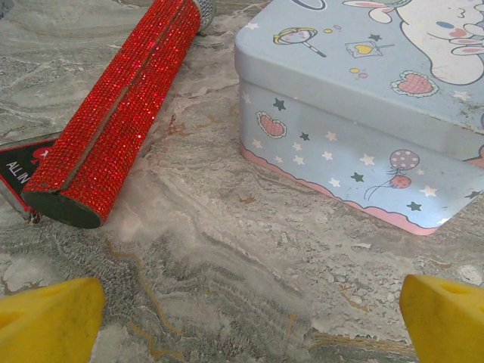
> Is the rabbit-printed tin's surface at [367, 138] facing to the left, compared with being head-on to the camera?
Yes.
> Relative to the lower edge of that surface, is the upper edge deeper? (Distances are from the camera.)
No.
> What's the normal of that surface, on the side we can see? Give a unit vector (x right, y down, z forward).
(-0.51, 0.73, -0.46)
